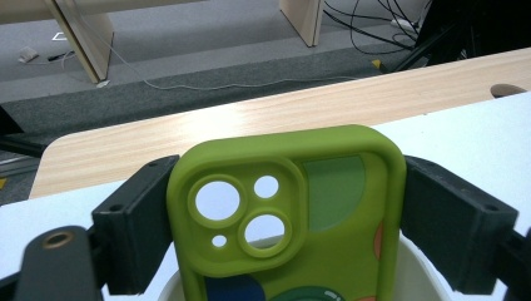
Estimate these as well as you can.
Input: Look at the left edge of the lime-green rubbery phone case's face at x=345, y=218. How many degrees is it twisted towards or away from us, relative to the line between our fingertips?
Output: 5° towards
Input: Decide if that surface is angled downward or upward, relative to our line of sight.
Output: down
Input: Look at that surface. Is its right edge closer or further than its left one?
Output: further
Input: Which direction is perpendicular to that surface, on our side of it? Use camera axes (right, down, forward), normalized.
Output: (0.10, 0.29, -0.95)
